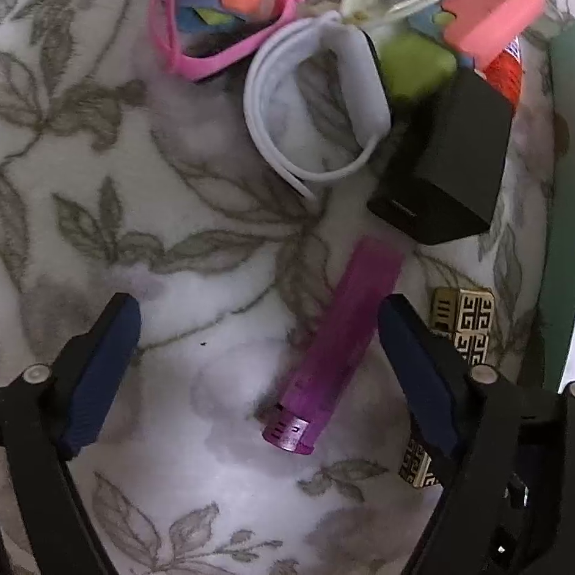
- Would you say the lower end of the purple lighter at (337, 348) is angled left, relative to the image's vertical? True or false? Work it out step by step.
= Ends: lower (283, 449); upper (383, 242)
Result: true
